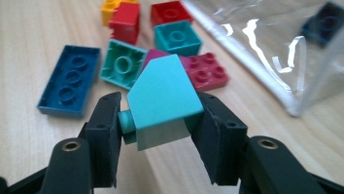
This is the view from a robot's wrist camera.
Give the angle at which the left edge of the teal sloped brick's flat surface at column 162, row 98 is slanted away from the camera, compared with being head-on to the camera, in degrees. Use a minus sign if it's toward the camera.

0

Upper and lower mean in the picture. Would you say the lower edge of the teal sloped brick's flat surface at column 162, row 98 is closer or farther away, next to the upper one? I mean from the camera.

Closer.

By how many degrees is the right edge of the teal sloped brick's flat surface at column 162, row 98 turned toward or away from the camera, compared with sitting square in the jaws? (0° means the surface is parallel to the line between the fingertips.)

6 degrees toward the camera.

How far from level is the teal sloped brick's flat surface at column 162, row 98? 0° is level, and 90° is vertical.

9 degrees.

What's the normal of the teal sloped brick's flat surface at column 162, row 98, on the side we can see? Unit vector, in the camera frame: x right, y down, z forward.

[0.04, -0.45, -0.89]

